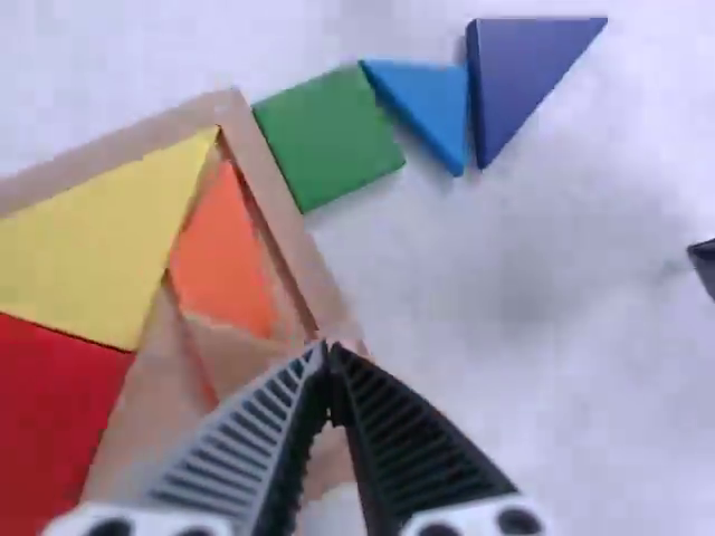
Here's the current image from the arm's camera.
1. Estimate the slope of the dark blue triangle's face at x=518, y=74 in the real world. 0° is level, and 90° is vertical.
4°
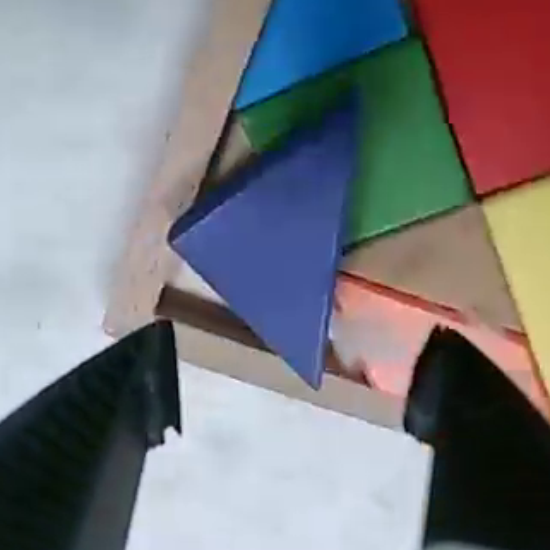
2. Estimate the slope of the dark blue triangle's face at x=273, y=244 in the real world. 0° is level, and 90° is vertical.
7°
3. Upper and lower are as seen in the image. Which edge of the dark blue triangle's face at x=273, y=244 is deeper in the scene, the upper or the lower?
Lower
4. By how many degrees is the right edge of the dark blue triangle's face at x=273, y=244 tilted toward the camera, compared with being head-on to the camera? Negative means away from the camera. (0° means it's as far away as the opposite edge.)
-2
